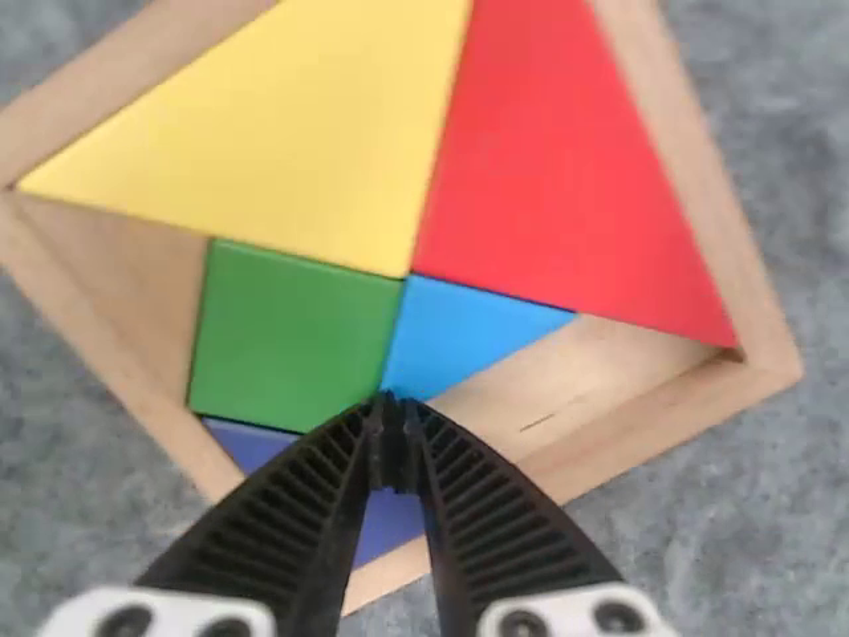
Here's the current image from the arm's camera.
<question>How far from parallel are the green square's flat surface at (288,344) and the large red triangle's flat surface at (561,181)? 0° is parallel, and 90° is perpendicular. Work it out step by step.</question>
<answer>Normal (right, down, forward): x=0.06, y=0.35, z=-0.94
Other normal: x=0.03, y=0.32, z=-0.95
Result: 2°</answer>
